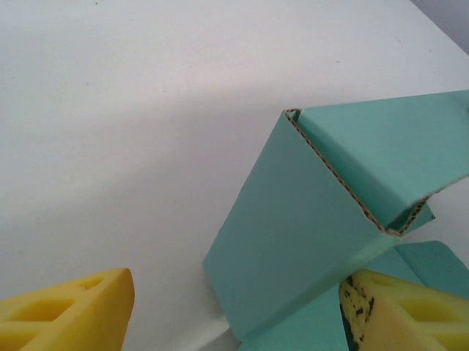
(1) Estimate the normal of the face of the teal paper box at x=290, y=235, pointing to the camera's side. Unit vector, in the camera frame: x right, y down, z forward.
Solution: (-0.81, 0.18, -0.56)
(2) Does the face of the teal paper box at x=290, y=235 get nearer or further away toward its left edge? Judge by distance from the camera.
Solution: Further away.
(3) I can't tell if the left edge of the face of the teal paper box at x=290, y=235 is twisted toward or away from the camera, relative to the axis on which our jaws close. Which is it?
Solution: Away from the camera.
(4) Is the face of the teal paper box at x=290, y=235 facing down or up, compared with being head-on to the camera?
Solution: Down.
